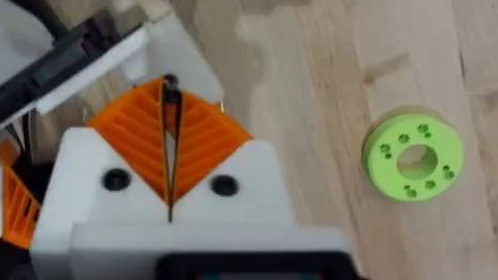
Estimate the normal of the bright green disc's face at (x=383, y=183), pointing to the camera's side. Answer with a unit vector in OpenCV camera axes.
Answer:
x=0.13, y=0.38, z=-0.92
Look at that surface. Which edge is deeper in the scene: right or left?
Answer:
The right edge
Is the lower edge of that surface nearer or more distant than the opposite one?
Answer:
More distant
